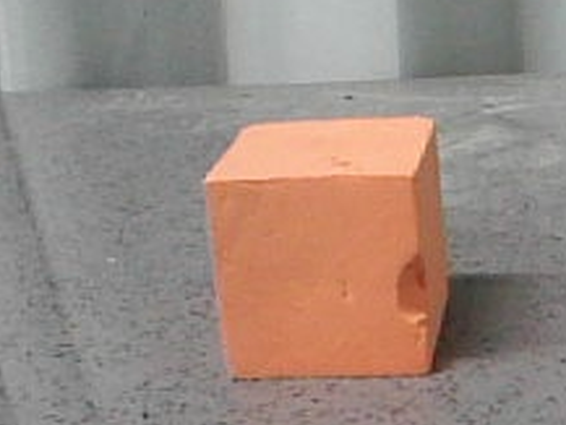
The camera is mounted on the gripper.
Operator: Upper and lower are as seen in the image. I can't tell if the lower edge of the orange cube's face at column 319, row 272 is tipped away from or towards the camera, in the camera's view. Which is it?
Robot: away
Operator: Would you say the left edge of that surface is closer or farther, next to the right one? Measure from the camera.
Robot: farther
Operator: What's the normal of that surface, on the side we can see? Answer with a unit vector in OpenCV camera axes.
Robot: [-0.21, 0.32, -0.92]
